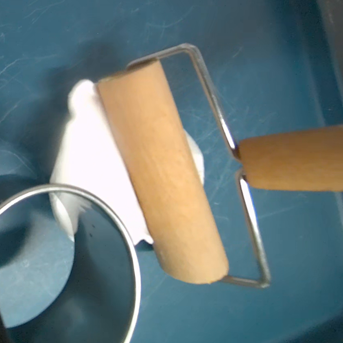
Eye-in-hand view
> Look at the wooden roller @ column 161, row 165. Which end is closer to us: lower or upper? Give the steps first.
Ends: lower column 200, row 283; upper column 128, row 69
Axis, upper to lower (right, down, forward): [0.22, 0.91, 0.36]
Result: the upper end
